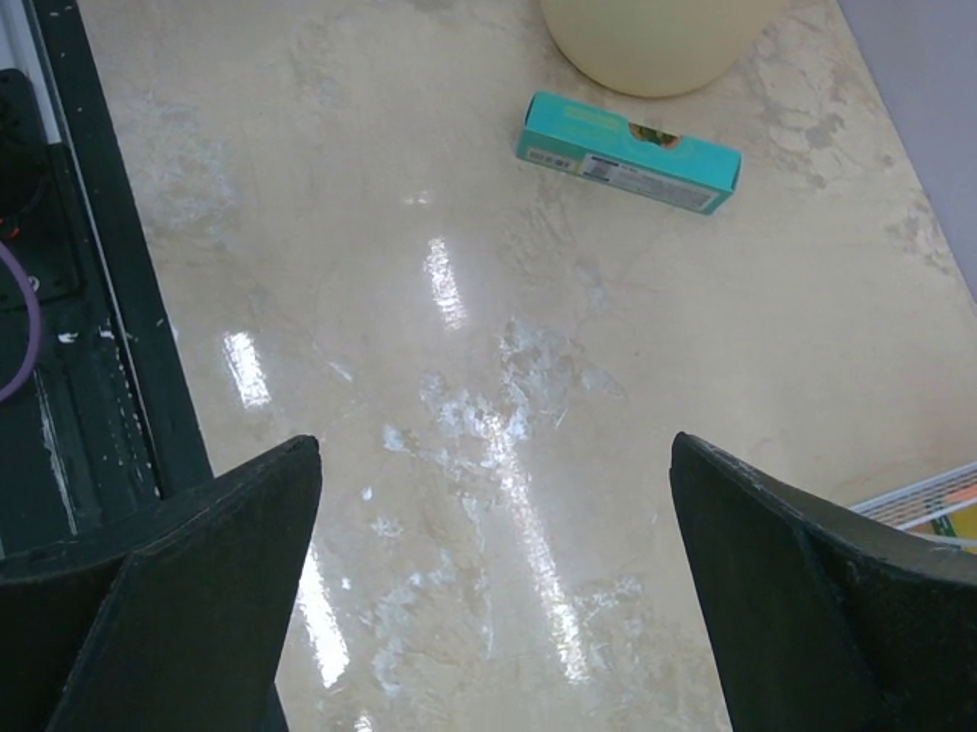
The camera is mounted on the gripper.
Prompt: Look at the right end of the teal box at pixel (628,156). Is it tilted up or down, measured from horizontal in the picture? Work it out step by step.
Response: Ends: right (734,191); left (524,122)
Result: Down

